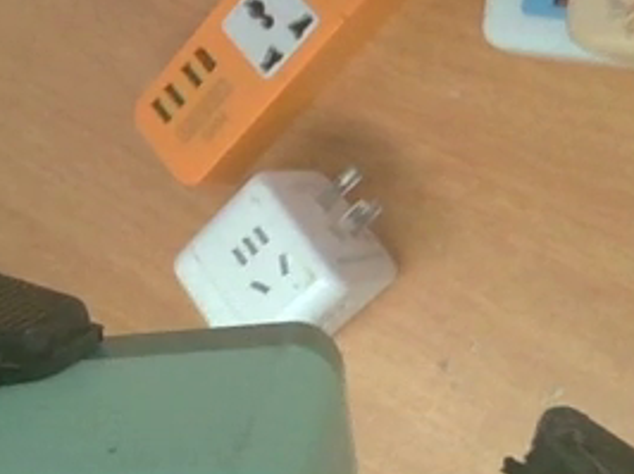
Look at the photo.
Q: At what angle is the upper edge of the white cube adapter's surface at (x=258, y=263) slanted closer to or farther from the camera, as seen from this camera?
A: Closer by 6°.
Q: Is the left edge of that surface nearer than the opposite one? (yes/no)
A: No.
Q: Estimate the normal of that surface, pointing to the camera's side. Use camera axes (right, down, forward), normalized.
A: (-0.46, 0.06, -0.88)
